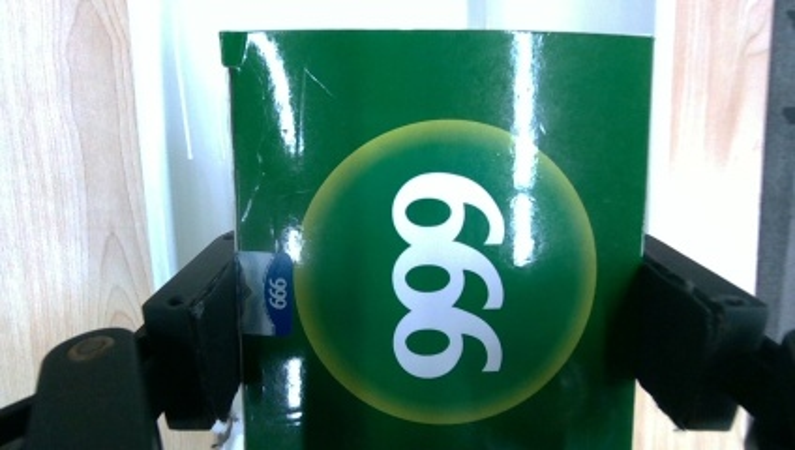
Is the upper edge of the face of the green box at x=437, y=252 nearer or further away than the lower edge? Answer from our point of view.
Nearer.

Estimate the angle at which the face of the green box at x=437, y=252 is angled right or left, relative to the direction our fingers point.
1° right.

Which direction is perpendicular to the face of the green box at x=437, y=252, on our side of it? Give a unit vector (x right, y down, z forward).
(0.03, 0.12, -0.99)

